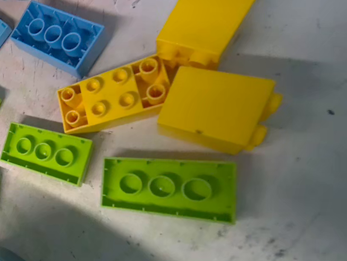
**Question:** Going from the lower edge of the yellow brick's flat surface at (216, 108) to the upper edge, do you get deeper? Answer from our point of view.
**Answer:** yes

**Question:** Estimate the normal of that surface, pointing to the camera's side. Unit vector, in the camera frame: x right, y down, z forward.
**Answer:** (-0.01, -0.20, -0.98)

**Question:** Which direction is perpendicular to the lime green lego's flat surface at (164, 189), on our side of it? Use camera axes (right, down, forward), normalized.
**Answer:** (0.01, -0.19, -0.98)

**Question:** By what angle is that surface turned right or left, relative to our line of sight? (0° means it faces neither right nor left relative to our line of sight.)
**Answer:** 0°

